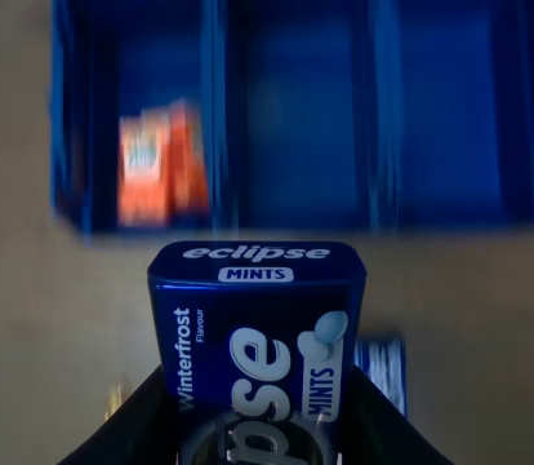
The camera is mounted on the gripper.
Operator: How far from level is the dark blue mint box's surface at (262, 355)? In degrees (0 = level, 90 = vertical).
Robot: 18 deg
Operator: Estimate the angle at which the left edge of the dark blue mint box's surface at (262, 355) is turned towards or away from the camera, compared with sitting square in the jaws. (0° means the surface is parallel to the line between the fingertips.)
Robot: 2 deg towards
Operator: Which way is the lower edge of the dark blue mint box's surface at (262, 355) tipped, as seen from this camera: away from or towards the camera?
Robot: Away
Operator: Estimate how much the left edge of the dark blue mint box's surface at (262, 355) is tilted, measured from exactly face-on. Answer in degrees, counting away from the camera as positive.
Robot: 4
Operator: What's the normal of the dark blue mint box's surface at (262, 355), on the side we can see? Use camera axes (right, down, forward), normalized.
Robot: (-0.05, 0.30, -0.95)
